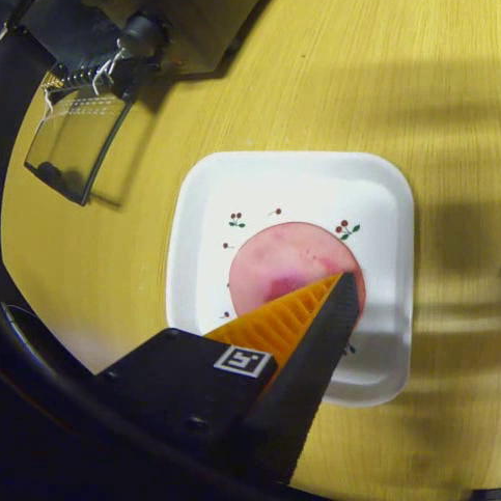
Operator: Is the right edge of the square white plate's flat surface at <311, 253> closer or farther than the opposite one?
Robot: Closer
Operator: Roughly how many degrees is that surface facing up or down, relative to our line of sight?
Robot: Up by 4°
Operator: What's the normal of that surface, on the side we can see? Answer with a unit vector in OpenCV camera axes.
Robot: (-0.57, -0.09, -0.82)
